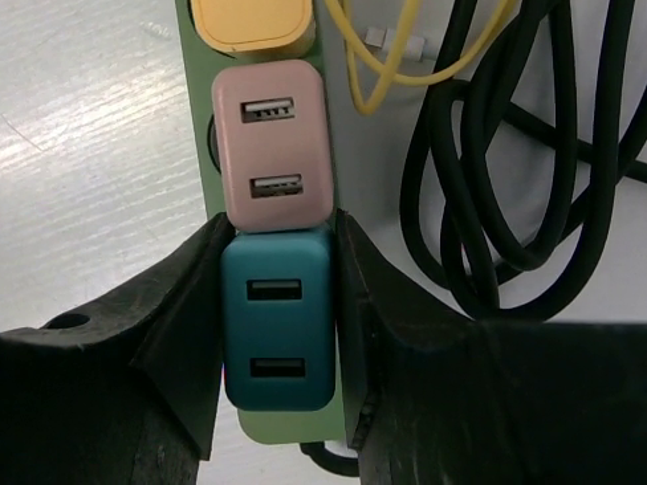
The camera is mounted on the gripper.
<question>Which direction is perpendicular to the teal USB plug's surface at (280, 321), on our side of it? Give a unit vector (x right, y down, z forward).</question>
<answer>[0.00, 0.18, -0.98]</answer>
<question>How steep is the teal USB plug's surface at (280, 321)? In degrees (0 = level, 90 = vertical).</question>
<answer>8 deg.</answer>
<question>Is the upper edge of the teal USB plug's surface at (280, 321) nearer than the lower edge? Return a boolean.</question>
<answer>True</answer>
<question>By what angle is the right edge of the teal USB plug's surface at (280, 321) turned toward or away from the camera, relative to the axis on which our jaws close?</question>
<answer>Toward by 2 deg.</answer>
